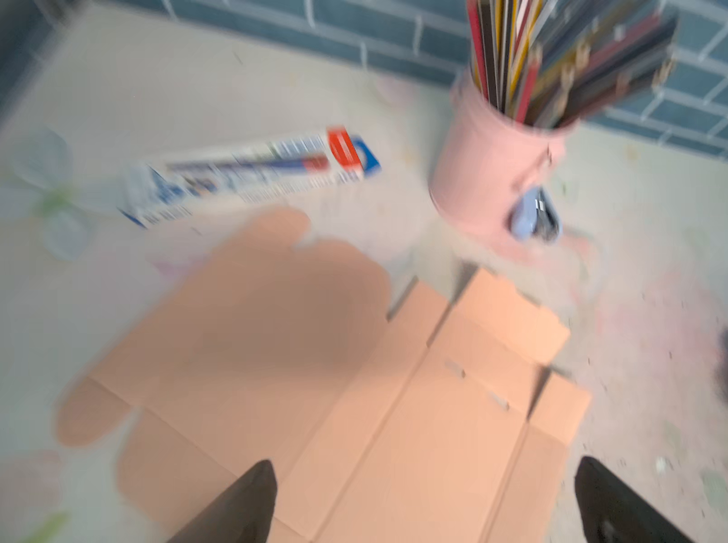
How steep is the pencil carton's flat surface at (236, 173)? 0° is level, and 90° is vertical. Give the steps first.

Normal (right, down, forward): (0.06, -0.40, -0.91)
Up: (0.05, -0.44, -0.90)
Result: 2 degrees

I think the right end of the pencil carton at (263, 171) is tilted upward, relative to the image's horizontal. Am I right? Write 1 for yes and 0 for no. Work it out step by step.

Ends: right (375, 148); left (116, 203)
Result: 1

